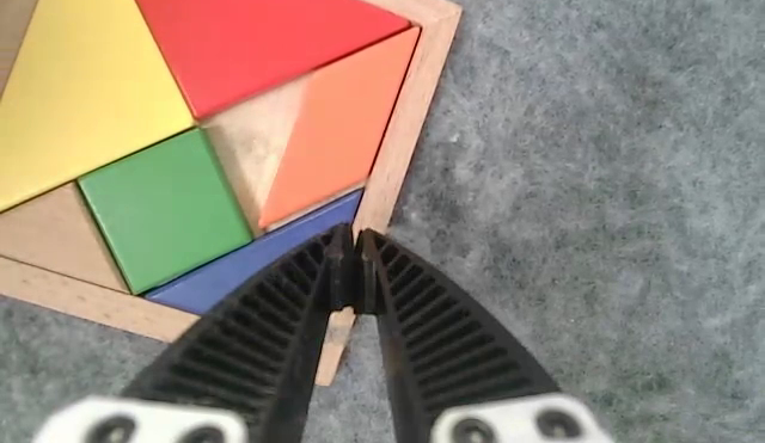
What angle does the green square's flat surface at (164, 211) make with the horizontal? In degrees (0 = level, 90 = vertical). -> 4°
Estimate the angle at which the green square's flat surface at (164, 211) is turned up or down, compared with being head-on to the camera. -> 6° down
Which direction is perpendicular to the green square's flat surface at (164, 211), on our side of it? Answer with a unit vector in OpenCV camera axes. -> (0.13, 0.13, -0.98)
